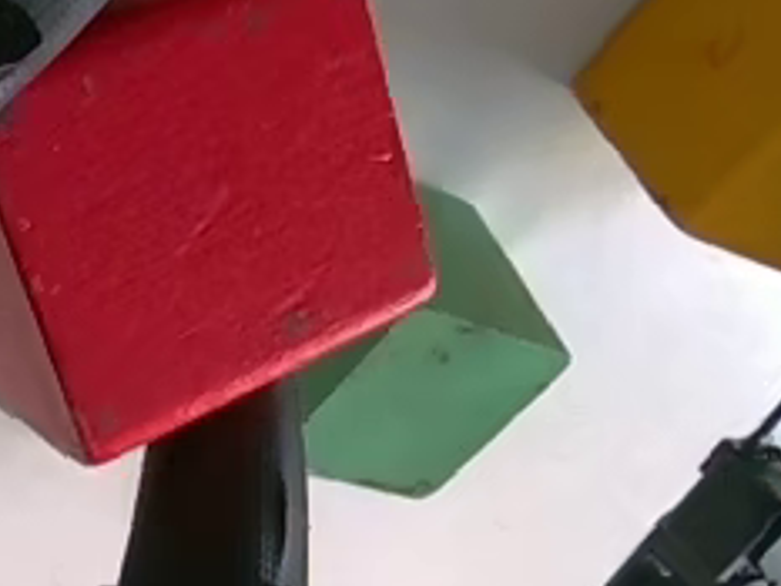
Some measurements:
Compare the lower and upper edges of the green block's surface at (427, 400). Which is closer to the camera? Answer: upper
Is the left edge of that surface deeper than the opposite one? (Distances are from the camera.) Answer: no
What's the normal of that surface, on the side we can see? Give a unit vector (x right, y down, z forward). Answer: (0.38, 0.65, -0.66)
